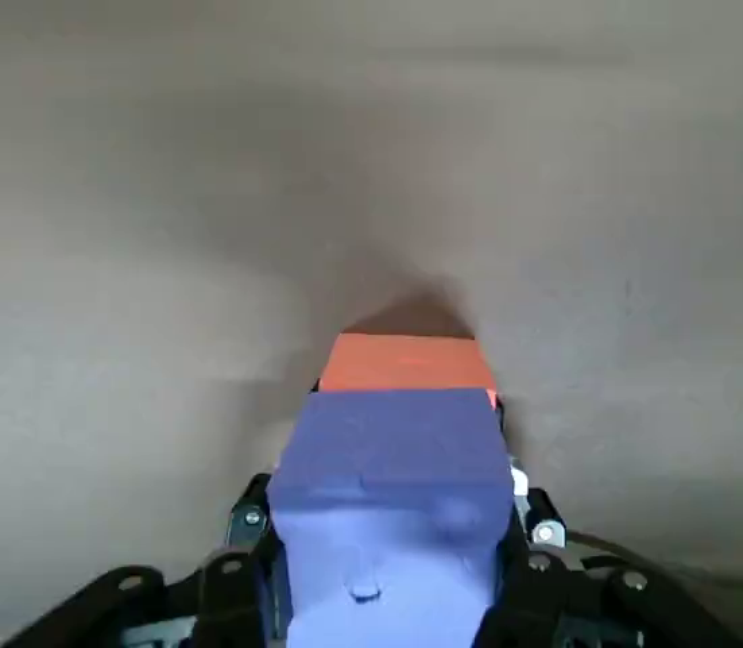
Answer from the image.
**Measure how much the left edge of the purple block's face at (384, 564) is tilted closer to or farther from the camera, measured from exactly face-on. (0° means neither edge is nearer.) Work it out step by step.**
Normal (right, down, forward): x=-0.10, y=0.20, z=-0.97
Result: 5° farther from the camera

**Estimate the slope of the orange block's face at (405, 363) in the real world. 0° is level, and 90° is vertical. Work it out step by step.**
Normal (right, down, forward): x=0.04, y=-0.95, z=-0.30
Up: x=-0.08, y=0.27, z=-0.96
Result: 88°

